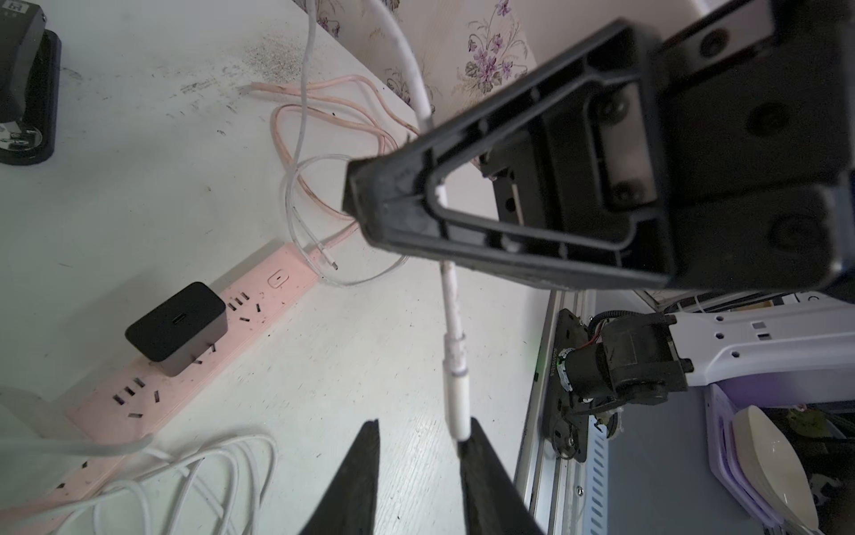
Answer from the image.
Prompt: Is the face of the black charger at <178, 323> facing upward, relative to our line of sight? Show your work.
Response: Normal (right, down, forward): [0.48, -0.43, -0.76]
Result: Yes.

